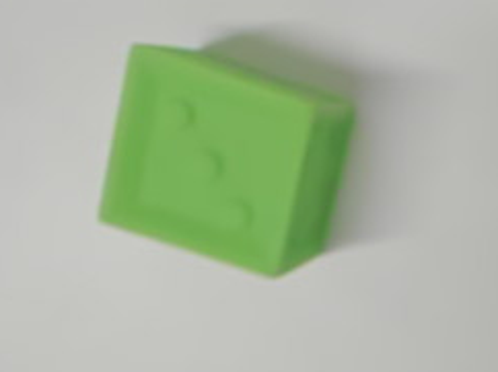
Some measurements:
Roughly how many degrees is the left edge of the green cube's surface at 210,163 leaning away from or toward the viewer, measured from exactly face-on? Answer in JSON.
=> {"direction": "away", "degrees": 14}
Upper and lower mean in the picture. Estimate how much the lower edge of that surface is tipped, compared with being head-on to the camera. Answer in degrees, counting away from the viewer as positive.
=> 7
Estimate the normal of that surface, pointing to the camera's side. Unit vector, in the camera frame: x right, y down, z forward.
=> [-0.22, 0.13, -0.97]
